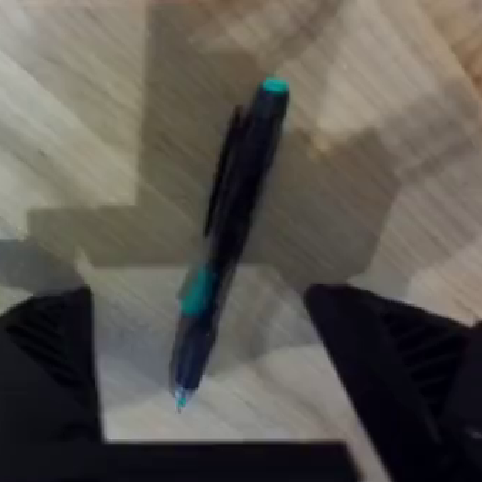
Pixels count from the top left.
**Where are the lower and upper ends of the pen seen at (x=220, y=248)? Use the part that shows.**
(x=175, y=408) and (x=268, y=77)

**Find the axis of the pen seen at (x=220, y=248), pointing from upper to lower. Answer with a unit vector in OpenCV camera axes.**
x=-0.24, y=0.85, z=0.47

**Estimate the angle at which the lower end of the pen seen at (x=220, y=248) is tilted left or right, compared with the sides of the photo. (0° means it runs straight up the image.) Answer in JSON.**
{"direction": "left", "degrees": 16}

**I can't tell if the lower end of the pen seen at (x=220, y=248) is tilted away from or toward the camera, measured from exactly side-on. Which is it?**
away

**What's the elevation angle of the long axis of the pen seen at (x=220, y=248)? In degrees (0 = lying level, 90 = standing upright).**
1 degree

